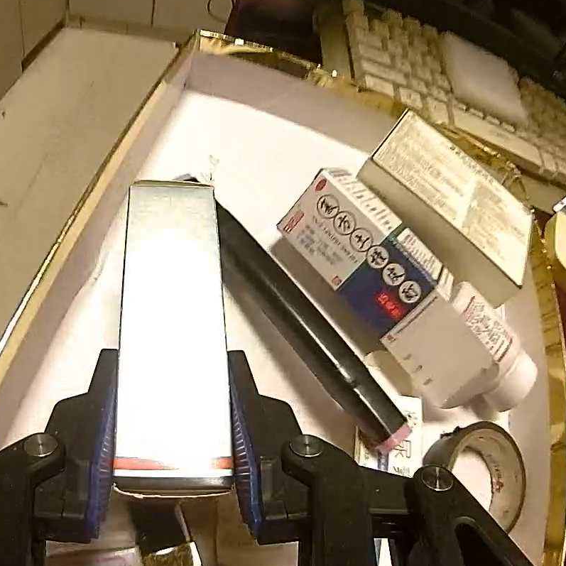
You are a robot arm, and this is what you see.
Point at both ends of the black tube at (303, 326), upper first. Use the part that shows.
(208, 209) and (393, 446)
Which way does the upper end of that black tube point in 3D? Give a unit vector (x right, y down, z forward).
(-0.61, -0.73, 0.31)
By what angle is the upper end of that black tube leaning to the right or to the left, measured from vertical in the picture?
38° to the left.
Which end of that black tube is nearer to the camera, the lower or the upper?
The lower end.
